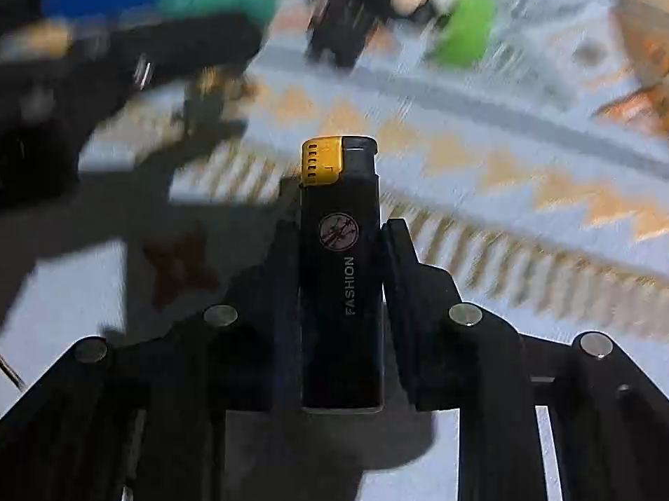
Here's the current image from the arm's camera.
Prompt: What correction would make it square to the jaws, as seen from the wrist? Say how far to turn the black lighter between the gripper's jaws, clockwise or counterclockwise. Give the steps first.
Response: Ends: upper x=339, y=135; lower x=345, y=412
Axis, lower to upper (right, down, forward): [-0.02, -0.98, 0.19]
Fingers: [0.00, -0.53, 0.85]
Result: turn it 1° clockwise

